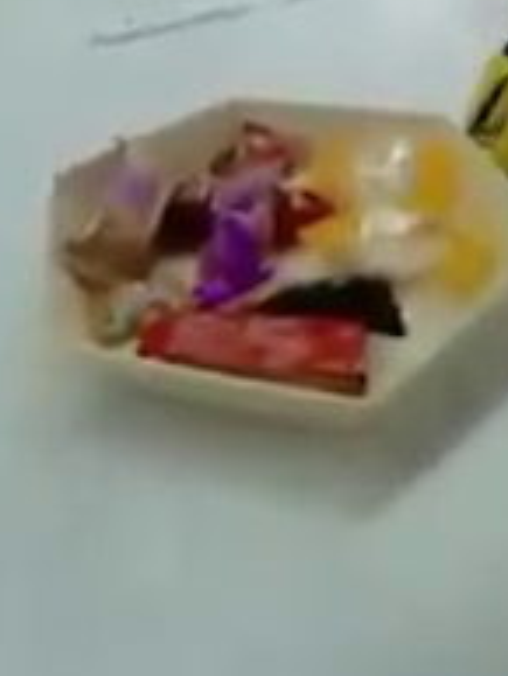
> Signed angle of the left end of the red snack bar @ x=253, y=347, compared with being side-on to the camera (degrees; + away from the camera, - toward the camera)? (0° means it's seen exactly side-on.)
16
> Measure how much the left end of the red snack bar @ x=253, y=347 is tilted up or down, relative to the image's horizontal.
Up by 7 degrees.
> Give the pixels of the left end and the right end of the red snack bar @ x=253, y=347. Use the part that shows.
x=139, y=330 and x=369, y=360
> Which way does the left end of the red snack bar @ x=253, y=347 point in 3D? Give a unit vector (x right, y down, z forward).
[-0.96, -0.12, 0.27]
